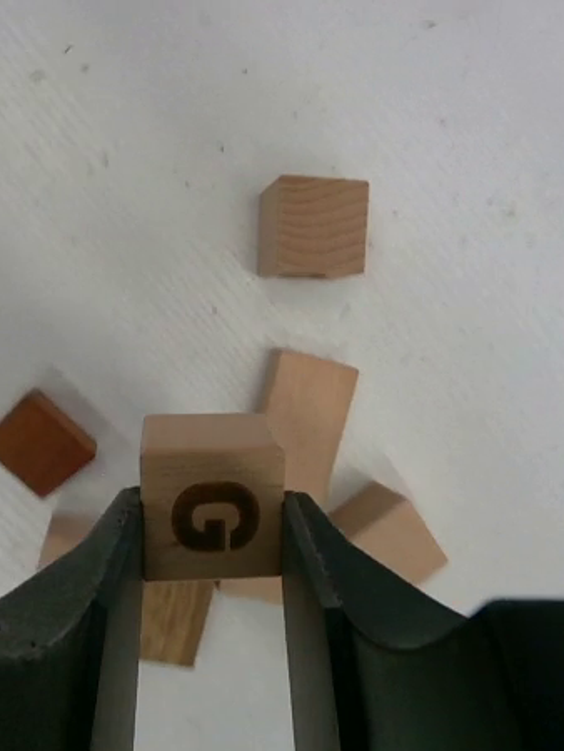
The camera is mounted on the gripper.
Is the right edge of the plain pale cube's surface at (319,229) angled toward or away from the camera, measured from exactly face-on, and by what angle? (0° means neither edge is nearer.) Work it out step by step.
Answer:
Normal (right, down, forward): x=0.26, y=0.10, z=-0.96
Result: away by 19°
